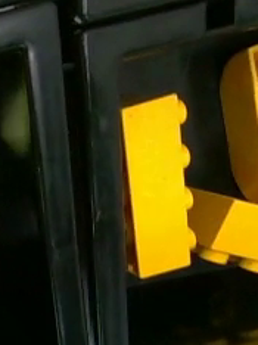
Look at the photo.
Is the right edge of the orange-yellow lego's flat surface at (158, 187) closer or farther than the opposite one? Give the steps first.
Normal (right, down, forward): x=0.46, y=0.09, z=-0.88
Result: Farther
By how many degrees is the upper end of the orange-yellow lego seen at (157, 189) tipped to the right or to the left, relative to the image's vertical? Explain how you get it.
Ends: upper (148, 99); lower (166, 276)
Result: 6 degrees left
